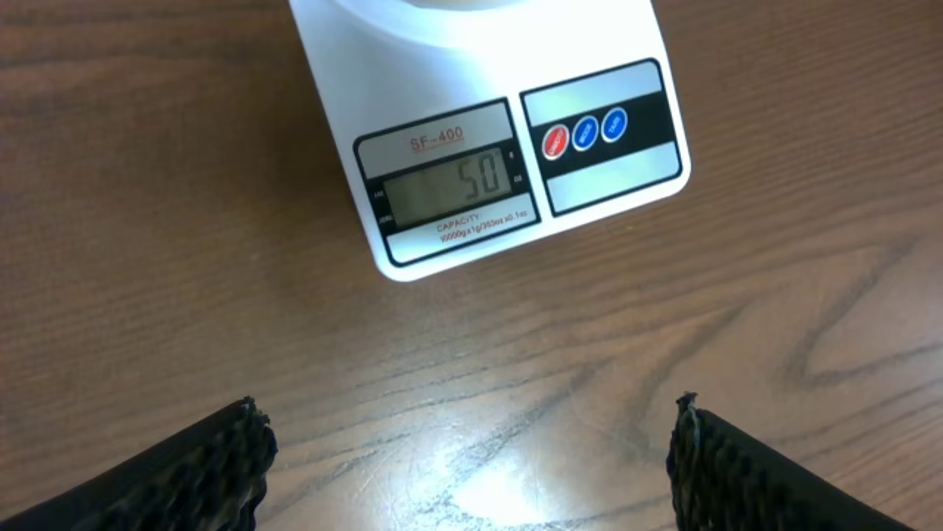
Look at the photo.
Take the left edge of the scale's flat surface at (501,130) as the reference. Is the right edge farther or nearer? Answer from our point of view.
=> Farther
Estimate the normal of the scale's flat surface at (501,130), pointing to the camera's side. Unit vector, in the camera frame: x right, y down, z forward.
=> x=0.19, y=0.09, z=-0.98
